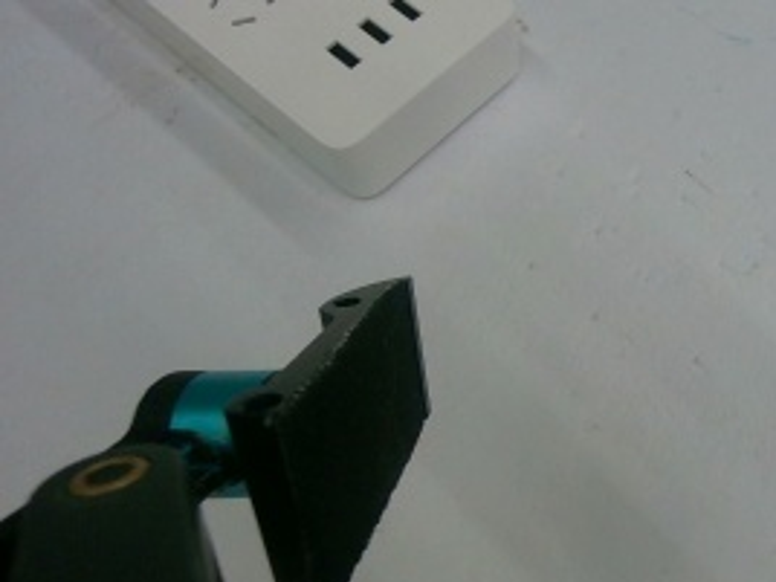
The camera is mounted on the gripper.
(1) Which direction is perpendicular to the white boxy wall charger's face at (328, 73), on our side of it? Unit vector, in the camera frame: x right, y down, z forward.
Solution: x=-0.26, y=-0.36, z=-0.89
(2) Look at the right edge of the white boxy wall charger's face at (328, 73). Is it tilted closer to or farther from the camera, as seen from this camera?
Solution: closer
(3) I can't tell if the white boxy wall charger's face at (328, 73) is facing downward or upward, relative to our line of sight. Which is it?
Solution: up
